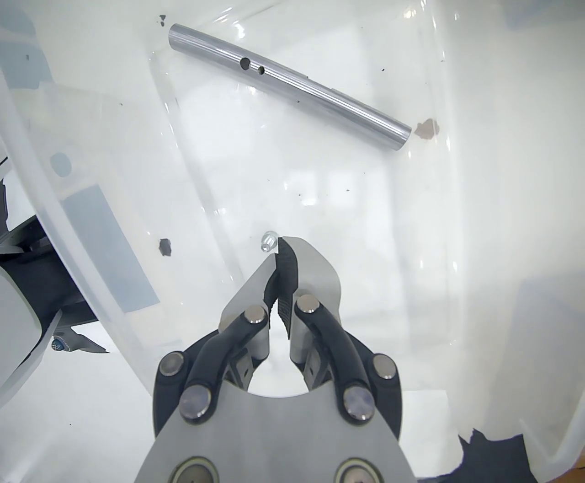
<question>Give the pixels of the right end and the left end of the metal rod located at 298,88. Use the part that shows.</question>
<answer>406,141 and 168,33</answer>
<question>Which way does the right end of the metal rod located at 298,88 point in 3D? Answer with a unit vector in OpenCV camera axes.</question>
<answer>[0.90, 0.43, 0.04]</answer>
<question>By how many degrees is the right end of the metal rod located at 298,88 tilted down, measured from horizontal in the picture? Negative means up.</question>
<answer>25</answer>
